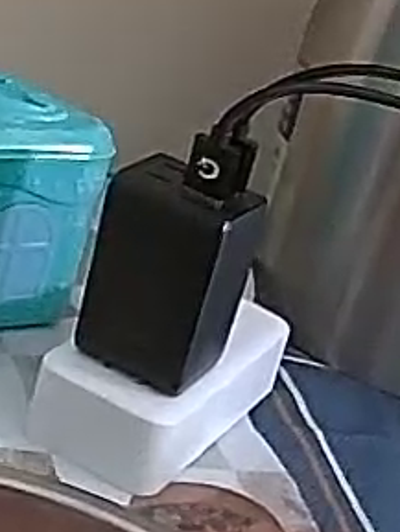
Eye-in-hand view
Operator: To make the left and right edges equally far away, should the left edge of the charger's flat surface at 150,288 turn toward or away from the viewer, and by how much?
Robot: turn it 24° toward the viewer
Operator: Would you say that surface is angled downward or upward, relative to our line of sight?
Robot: downward
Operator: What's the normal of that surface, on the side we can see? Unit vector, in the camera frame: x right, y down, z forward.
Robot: (-0.36, 0.27, -0.89)
